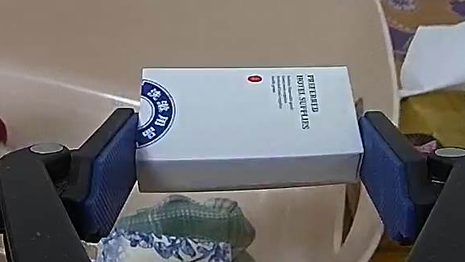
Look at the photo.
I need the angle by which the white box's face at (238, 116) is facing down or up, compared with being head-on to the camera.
Up by 34 degrees
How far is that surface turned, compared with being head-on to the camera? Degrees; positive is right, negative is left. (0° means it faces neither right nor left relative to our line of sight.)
1
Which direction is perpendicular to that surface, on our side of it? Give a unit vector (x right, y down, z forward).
[0.01, -0.54, -0.84]
